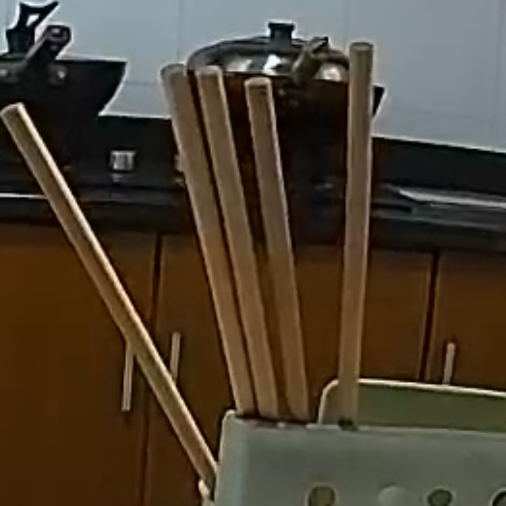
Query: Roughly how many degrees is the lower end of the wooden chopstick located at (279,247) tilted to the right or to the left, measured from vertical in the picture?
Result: to the right by 7°
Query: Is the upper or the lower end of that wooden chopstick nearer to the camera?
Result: the upper end
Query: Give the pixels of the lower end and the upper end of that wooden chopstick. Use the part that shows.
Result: (299,420) and (256,76)
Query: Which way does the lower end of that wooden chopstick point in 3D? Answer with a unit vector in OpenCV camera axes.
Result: [0.11, 0.86, 0.50]
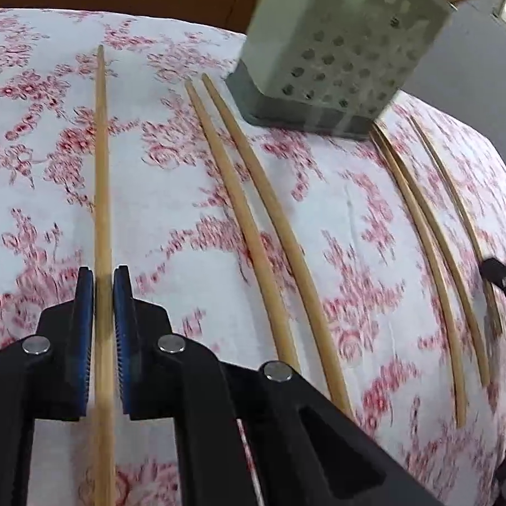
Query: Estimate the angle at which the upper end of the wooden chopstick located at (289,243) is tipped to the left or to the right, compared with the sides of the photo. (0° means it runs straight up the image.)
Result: to the left by 22°
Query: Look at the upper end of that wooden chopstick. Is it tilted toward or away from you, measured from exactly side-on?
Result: away from me
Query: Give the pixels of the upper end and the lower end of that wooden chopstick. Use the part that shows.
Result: (202,75) and (344,420)
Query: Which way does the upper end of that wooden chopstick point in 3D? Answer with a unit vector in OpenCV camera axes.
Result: [-0.35, -0.88, 0.32]
